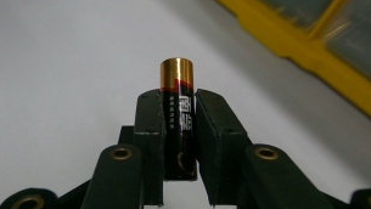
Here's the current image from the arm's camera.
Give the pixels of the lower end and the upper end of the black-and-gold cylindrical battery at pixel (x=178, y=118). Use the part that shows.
(x=180, y=180) and (x=176, y=58)

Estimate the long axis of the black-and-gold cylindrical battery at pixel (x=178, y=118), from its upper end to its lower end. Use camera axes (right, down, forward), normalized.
[0.04, 0.98, -0.21]

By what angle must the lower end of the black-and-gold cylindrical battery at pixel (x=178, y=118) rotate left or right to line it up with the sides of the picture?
turn it left by 2°

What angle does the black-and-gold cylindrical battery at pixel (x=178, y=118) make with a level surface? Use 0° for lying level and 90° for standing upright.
21°

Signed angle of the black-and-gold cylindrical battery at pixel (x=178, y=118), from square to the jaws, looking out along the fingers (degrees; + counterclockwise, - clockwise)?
1

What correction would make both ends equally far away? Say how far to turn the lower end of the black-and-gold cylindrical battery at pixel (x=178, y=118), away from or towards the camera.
turn it away from the camera by 10°

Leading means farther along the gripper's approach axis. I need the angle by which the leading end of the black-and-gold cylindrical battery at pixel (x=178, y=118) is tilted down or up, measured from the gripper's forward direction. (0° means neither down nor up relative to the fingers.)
up by 58°

